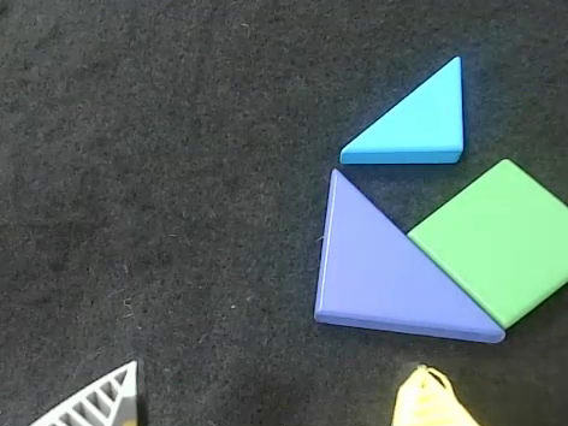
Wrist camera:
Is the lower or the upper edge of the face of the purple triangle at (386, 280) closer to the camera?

lower

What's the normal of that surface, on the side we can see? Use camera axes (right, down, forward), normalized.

[-0.04, -0.45, -0.89]

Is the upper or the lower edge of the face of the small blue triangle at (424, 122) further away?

upper

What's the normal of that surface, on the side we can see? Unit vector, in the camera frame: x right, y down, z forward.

[-0.06, -0.45, -0.89]

